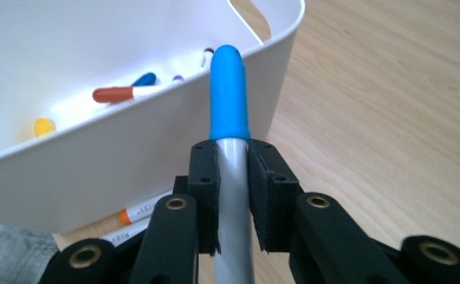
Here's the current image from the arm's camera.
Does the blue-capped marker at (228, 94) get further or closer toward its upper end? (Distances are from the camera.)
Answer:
Further
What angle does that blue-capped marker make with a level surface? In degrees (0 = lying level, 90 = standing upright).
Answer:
15 degrees
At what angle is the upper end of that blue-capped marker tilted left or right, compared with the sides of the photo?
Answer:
2 degrees left
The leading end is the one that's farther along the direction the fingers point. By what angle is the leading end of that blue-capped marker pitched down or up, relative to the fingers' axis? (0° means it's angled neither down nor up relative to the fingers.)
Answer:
60 degrees up
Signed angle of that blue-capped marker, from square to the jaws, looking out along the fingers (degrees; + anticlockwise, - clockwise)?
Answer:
1
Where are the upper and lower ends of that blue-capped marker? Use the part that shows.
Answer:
(226, 45) and (229, 139)
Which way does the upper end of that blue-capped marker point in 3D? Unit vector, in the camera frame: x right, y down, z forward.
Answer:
[-0.03, -0.98, 0.21]
